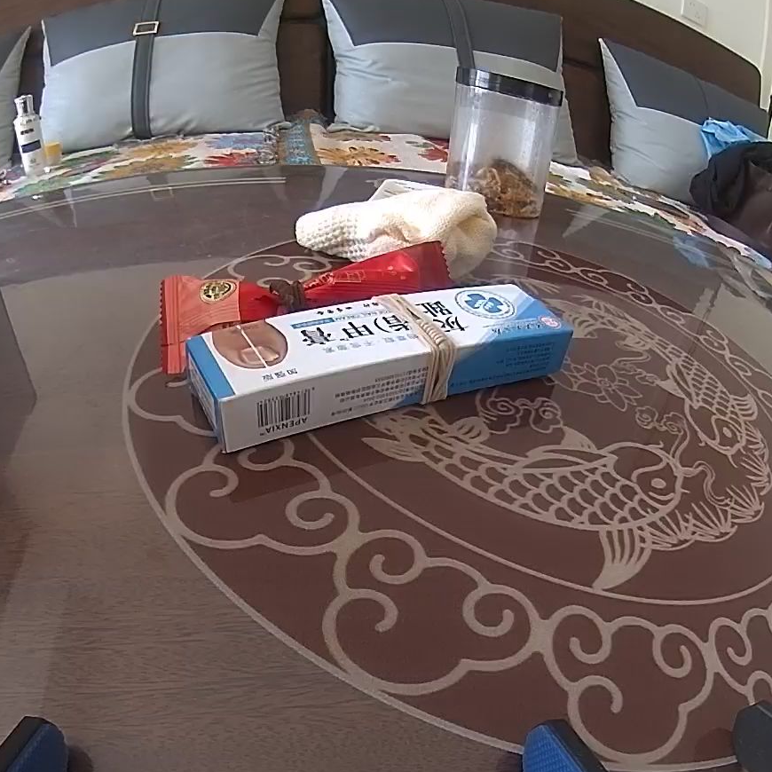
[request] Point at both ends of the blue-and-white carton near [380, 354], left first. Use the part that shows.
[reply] [192, 404] and [570, 322]
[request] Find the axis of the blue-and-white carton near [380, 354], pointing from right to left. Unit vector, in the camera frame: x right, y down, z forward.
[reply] [-0.86, 0.22, -0.47]
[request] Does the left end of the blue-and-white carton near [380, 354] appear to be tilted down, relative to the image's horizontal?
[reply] yes
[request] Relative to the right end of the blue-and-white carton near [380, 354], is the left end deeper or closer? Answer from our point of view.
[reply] closer
